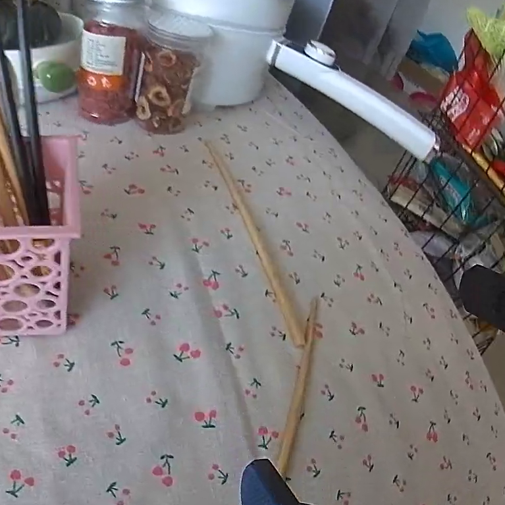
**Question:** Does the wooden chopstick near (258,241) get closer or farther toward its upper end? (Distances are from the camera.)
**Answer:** Farther

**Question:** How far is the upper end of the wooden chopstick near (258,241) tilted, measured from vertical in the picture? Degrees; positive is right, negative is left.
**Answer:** -24

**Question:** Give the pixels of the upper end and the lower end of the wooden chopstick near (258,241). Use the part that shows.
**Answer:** (206,138) and (300,347)

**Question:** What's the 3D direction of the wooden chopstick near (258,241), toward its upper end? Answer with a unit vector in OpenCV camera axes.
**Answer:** [-0.32, -0.77, 0.55]

